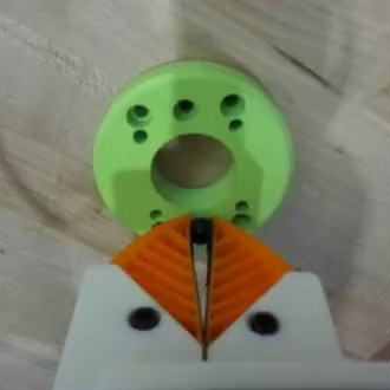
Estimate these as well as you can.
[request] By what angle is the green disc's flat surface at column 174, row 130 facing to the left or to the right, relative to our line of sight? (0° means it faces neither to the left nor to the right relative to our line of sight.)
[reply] To the left by 2°.
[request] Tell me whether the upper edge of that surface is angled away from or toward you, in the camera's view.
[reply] Toward me.
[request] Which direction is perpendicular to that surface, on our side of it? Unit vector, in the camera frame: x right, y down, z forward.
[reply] x=0.01, y=0.51, z=-0.86
